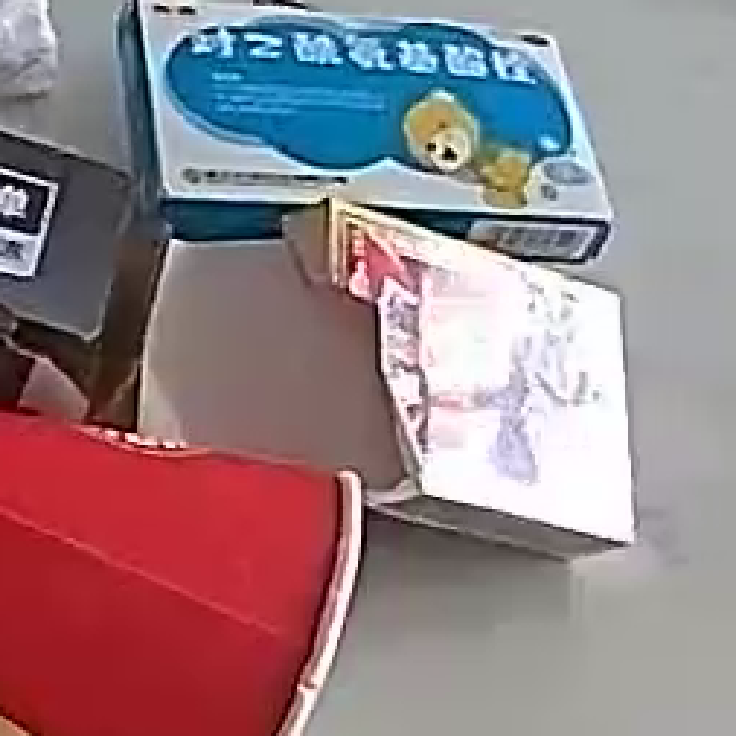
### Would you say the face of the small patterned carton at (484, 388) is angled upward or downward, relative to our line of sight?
upward

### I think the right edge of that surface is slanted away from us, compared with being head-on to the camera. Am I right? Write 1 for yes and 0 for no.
1

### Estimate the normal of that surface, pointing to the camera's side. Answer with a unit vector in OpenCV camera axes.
(0.62, -0.31, -0.72)

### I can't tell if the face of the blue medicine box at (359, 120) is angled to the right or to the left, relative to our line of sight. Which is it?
to the right

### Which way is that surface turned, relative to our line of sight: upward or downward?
upward

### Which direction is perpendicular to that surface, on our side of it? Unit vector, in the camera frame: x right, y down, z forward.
(0.29, -0.53, -0.80)

